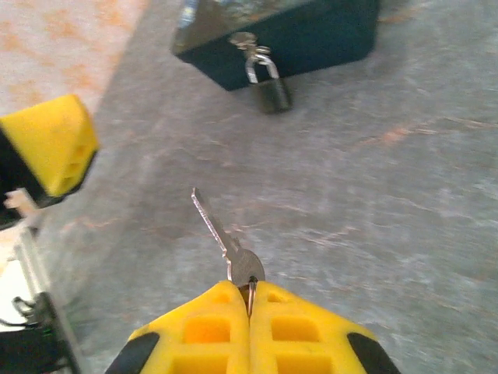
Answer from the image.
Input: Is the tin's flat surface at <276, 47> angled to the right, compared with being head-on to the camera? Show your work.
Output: Normal (right, down, forward): [-0.16, 0.97, -0.17]
Result: No
